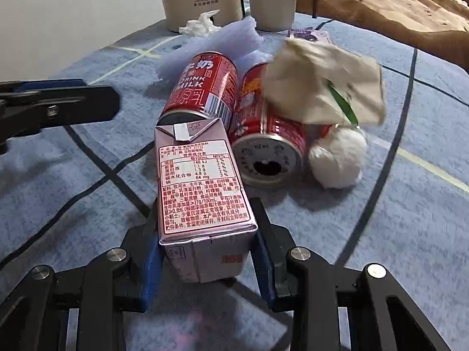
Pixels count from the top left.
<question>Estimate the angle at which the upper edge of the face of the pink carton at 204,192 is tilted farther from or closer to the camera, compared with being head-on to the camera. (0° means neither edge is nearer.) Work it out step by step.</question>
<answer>Normal (right, down, forward): x=0.05, y=-0.61, z=-0.79
Result: 34 degrees farther</answer>
